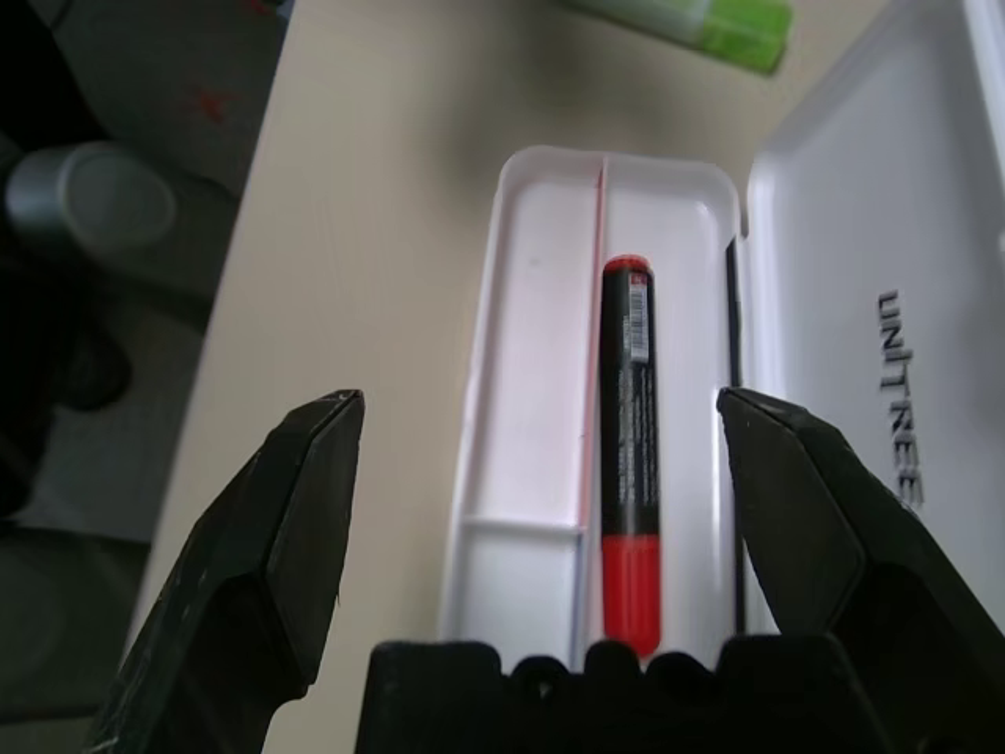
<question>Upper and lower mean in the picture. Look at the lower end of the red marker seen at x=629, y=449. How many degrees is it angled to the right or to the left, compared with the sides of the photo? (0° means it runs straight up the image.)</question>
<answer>1 degree right</answer>
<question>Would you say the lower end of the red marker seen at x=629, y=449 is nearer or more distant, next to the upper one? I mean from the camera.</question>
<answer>nearer</answer>
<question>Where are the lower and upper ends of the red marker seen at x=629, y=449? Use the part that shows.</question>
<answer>x=633, y=655 and x=624, y=256</answer>
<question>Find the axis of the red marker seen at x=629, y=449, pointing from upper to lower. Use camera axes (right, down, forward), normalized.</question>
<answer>(-0.05, 0.93, -0.37)</answer>
